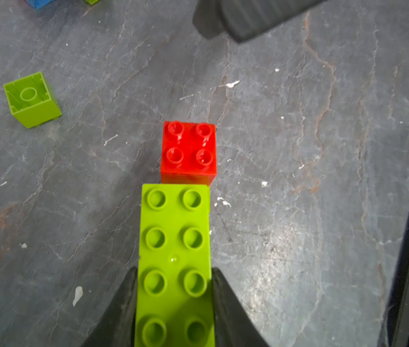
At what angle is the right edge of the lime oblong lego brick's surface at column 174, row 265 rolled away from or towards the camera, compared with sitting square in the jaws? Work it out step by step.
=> Normal (right, down, forward): x=0.17, y=-0.33, z=-0.93
Line between the fingertips: x=0.99, y=0.00, z=0.15
Result: Away by 2 degrees
